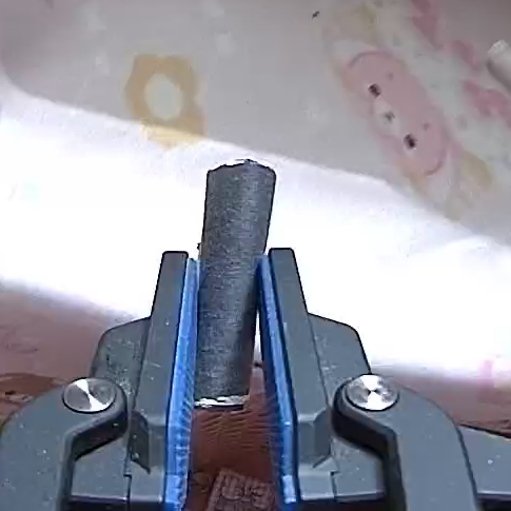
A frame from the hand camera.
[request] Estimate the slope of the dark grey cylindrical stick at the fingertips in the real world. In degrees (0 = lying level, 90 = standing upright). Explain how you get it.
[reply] Ends: upper (240, 160); lower (219, 409)
Axis, lower to upper (right, down, forward): [0.07, -0.97, 0.25]
Up: [0.17, -0.36, -0.92]
Result: 7°
